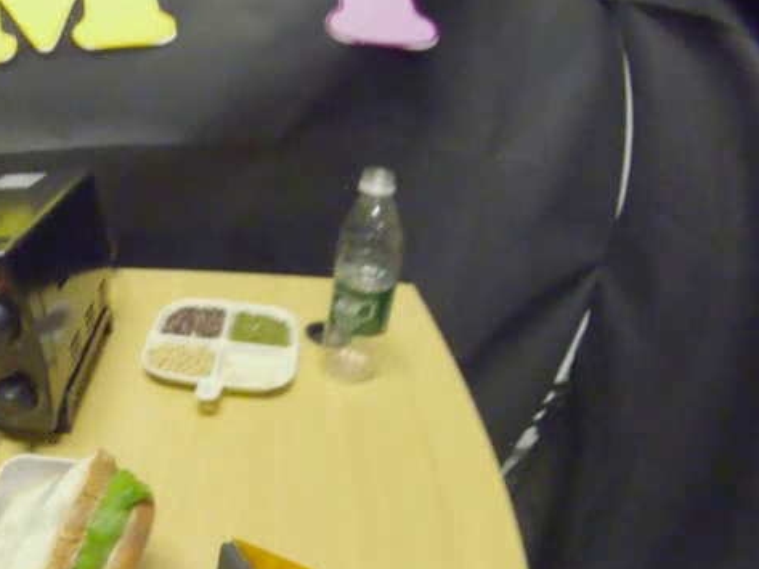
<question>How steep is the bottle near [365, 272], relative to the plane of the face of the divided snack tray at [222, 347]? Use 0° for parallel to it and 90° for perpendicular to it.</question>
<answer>81°</answer>
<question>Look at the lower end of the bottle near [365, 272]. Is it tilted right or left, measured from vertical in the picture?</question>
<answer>left</answer>
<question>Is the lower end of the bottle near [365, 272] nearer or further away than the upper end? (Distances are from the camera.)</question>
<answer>further away</answer>
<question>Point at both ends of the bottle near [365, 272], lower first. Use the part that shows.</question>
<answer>[340, 377] and [380, 167]</answer>
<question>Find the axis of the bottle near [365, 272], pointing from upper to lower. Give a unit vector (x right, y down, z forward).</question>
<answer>x=-0.21, y=0.94, z=0.27</answer>
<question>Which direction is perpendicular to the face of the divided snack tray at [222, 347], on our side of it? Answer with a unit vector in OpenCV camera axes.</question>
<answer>x=0.21, y=-0.88, z=-0.42</answer>
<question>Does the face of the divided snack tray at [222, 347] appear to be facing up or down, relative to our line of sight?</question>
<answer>up</answer>
